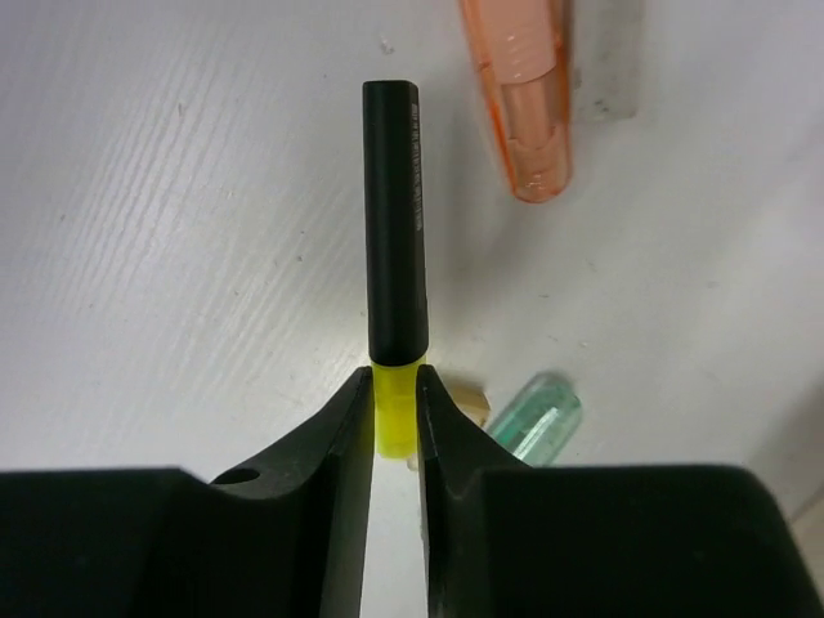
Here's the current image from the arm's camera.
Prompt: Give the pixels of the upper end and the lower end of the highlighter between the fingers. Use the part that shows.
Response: (389, 81) and (399, 457)

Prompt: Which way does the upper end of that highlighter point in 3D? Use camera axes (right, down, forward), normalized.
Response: x=-0.02, y=-0.98, z=-0.18

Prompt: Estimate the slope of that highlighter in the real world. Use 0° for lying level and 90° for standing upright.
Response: 9 degrees

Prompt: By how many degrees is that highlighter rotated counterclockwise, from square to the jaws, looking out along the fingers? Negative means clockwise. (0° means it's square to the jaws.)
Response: 0

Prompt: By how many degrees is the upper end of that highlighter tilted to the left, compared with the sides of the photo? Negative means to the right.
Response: 2

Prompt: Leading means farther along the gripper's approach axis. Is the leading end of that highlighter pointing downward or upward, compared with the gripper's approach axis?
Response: up

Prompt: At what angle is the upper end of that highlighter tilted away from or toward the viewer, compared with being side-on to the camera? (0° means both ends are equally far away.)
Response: 8 degrees toward

